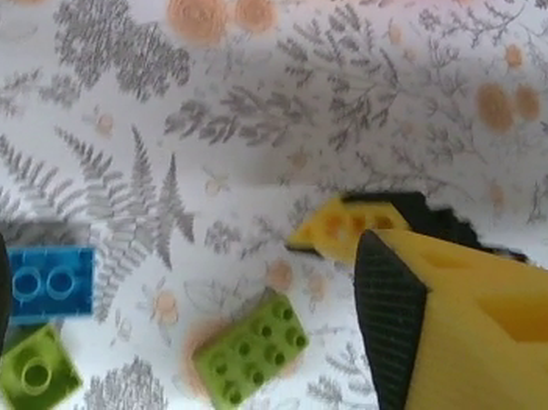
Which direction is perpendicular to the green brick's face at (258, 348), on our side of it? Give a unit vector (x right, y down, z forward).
x=0.53, y=-0.09, z=-0.84

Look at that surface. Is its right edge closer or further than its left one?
further

